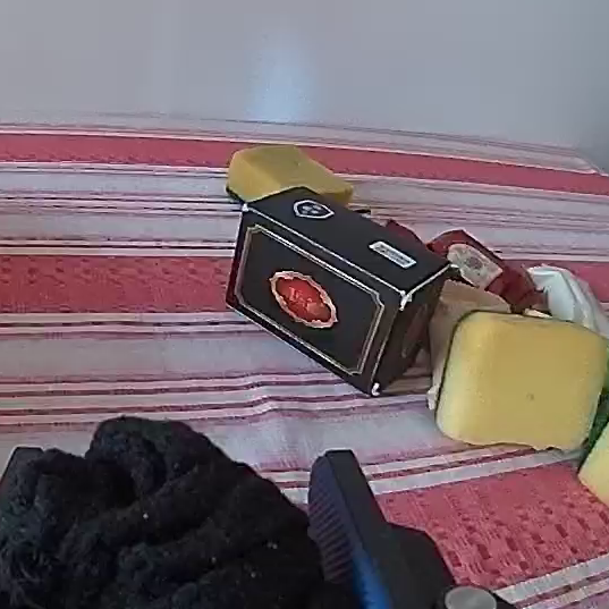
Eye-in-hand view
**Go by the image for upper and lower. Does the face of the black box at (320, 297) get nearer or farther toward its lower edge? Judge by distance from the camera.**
Farther

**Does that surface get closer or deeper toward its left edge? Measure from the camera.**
Deeper

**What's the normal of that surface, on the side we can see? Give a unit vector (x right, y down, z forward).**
[-0.57, 0.28, -0.77]

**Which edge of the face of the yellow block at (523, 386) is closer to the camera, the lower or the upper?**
Upper

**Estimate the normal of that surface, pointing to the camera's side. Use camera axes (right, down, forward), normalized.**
[0.01, 0.26, -0.97]

